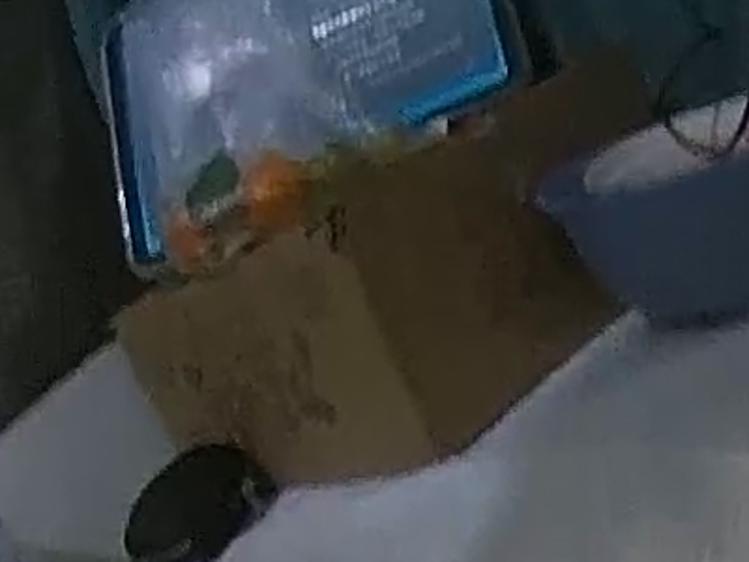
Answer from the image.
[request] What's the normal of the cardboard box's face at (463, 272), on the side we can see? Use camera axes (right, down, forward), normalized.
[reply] (0.58, -0.15, -0.80)
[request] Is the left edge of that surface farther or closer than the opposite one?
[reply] Closer
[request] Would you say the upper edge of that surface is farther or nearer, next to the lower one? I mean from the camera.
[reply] Farther
